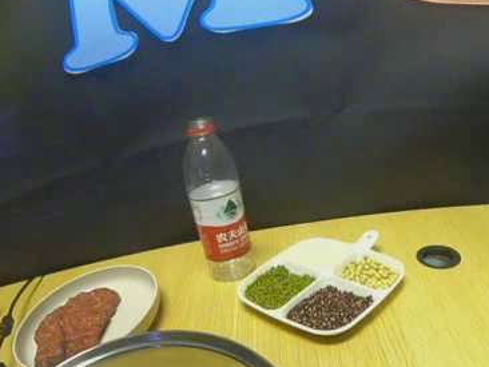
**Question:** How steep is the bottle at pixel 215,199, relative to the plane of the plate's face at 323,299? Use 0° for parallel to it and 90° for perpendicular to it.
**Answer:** 79 degrees

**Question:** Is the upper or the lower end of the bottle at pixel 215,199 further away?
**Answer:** The lower end

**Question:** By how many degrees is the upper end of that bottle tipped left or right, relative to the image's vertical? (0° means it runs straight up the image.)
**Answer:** Left by 12 degrees

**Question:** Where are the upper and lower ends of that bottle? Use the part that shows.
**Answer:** 199,118 and 233,280

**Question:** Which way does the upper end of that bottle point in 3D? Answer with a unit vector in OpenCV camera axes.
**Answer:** x=-0.16, y=-0.97, z=-0.18

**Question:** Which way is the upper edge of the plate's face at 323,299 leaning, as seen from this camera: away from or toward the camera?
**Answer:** Away from the camera

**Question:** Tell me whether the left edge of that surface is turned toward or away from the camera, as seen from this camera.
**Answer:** Away from the camera

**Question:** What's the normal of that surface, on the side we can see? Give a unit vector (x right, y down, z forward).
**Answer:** x=-0.24, y=-0.91, z=-0.33

